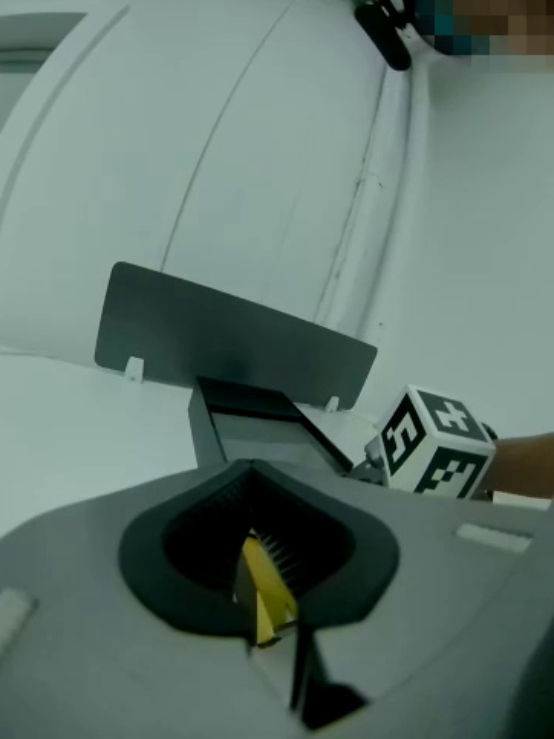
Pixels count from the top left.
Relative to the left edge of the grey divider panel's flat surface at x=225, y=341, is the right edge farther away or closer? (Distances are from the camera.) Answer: farther away
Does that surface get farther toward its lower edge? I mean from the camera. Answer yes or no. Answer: yes
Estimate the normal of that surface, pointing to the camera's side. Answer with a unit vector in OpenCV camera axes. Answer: [0.42, 0.39, -0.82]
